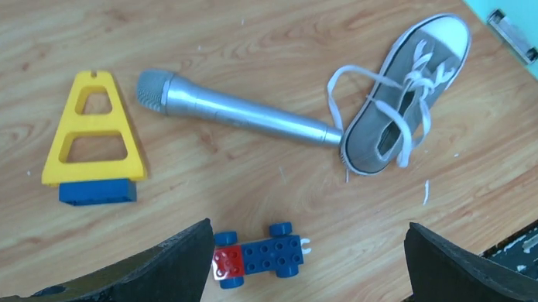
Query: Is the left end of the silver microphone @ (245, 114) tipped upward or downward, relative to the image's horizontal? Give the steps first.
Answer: Ends: left (137, 84); right (340, 140)
Result: Up.
